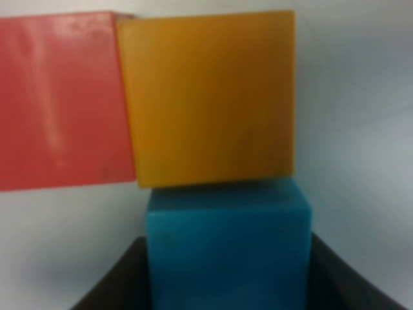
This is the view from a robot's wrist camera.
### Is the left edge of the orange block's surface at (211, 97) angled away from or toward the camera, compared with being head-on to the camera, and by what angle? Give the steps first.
Normal (right, down, forward): x=0.09, y=0.24, z=-0.97
Result: toward the camera by 6 degrees

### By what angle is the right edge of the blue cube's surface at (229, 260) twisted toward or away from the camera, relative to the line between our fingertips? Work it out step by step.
Normal (right, down, forward): x=0.02, y=0.25, z=-0.97
Line between the fingertips: x=1.00, y=-0.01, z=0.00
Result: away from the camera by 1 degree

